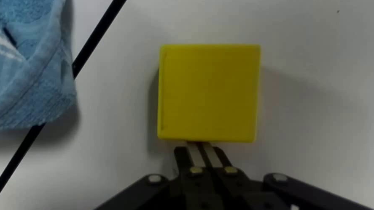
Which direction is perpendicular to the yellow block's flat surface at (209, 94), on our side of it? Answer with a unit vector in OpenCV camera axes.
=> (0.04, 0.09, -1.00)
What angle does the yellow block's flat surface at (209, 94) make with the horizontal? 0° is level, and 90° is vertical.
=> 4 degrees.
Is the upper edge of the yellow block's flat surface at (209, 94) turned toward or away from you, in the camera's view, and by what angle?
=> Toward me by 3 degrees.
